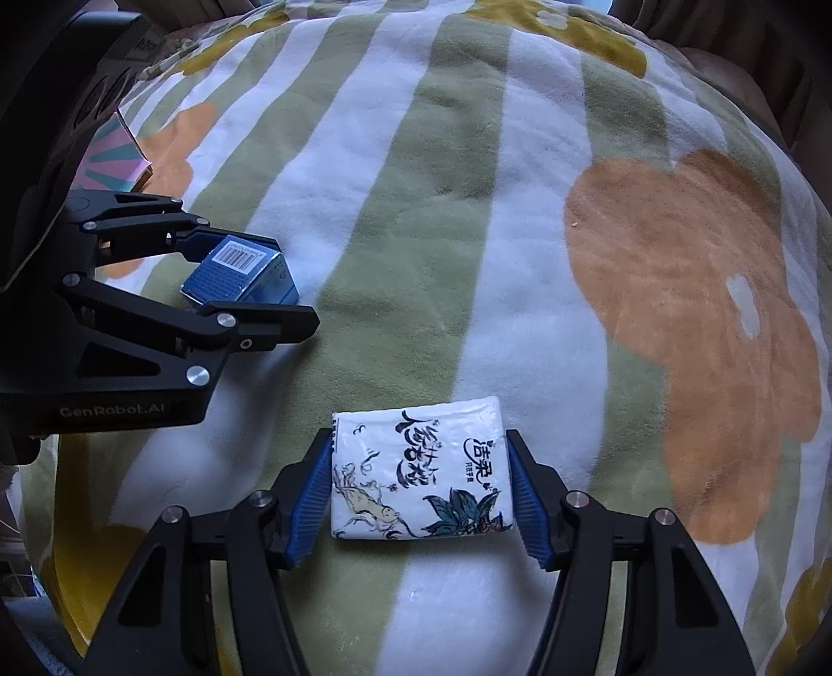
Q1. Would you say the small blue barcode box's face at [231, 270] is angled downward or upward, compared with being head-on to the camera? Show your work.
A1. Normal (right, down, forward): (0.03, -0.44, -0.90)
Result: up

